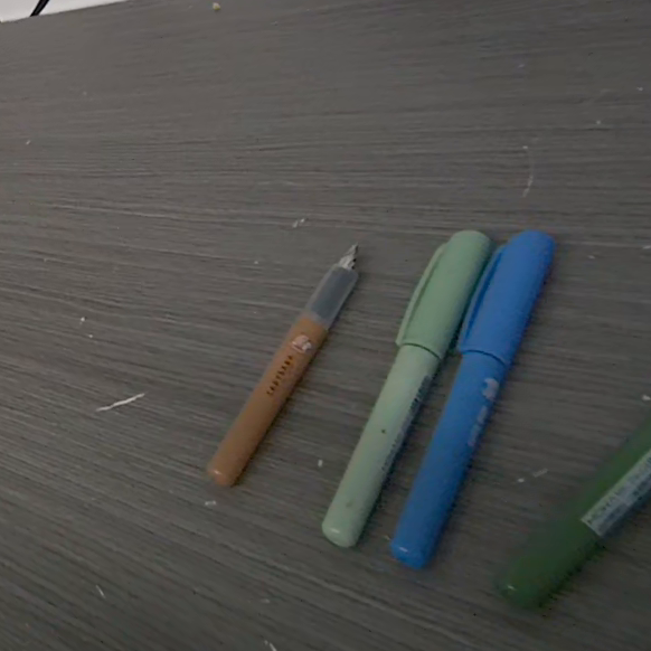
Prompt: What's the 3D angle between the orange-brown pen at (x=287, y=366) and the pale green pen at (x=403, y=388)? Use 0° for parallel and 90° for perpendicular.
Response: 4 degrees

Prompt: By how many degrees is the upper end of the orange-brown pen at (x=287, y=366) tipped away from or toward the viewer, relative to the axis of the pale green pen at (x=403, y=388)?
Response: 0 degrees

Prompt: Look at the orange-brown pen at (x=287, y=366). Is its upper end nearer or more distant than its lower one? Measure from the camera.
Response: more distant

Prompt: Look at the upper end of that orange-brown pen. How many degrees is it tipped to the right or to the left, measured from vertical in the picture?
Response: to the right by 31 degrees

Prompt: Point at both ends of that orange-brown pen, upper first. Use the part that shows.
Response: (x=360, y=247) and (x=217, y=482)

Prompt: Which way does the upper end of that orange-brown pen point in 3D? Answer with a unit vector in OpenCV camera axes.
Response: x=0.42, y=-0.75, z=0.50

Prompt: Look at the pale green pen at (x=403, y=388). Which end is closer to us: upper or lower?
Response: the lower end

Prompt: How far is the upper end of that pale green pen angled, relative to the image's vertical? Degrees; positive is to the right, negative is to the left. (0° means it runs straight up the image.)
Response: 24

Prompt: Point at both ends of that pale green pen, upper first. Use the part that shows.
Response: (x=472, y=229) and (x=335, y=543)

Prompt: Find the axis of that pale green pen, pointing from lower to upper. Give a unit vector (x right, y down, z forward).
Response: x=0.37, y=-0.78, z=0.50

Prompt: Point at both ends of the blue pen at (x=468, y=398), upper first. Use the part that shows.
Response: (x=530, y=229) and (x=408, y=565)

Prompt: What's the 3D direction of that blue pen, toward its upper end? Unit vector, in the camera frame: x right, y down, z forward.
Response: x=0.35, y=-0.79, z=0.50

